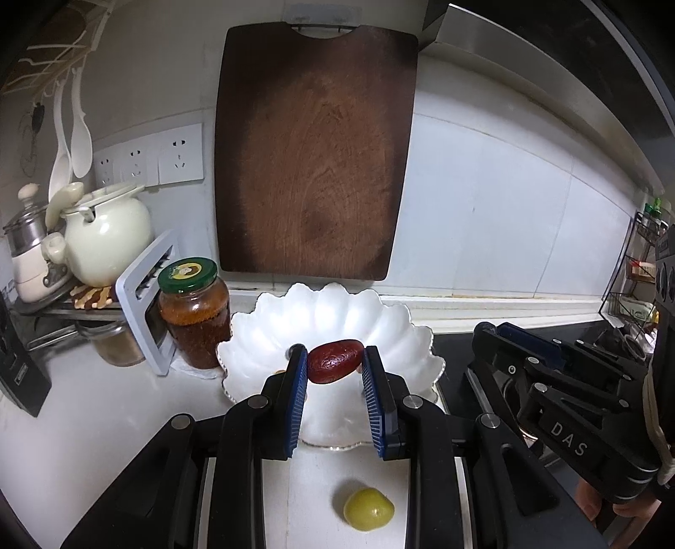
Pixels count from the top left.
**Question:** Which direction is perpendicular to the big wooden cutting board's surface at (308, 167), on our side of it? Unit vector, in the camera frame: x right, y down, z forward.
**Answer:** (0.04, 0.47, -0.88)

